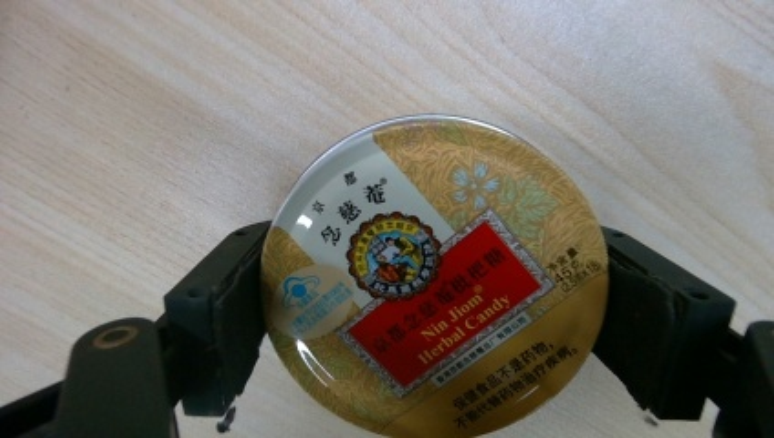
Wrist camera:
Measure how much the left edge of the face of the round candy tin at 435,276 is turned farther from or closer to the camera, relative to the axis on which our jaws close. 2 degrees farther from the camera.
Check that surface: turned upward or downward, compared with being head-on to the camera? Downward.
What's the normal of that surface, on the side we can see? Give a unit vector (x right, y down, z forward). x=-0.03, y=0.23, z=-0.97
